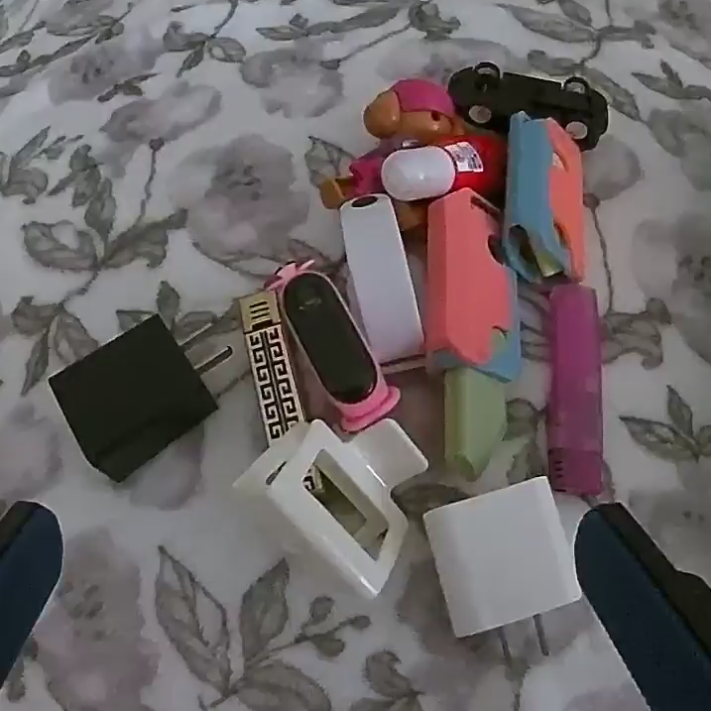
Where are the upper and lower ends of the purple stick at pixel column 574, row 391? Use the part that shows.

column 569, row 281 and column 573, row 500

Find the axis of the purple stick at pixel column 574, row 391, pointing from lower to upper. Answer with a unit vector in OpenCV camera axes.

(0.11, -0.92, 0.38)

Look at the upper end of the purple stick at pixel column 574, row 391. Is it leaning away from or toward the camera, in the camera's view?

Away

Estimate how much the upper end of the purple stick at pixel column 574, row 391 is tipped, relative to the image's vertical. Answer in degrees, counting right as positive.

-1

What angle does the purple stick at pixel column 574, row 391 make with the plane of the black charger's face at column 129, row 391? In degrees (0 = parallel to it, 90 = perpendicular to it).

1 deg

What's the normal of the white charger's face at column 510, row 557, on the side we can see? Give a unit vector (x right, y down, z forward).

(-0.12, -0.36, -0.93)

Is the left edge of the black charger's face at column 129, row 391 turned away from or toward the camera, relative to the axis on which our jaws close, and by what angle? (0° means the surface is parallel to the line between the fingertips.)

Away by 4 deg

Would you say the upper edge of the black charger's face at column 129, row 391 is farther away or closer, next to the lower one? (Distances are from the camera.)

Farther away

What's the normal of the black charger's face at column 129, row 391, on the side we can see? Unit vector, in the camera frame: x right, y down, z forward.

(0.00, -0.40, -0.91)

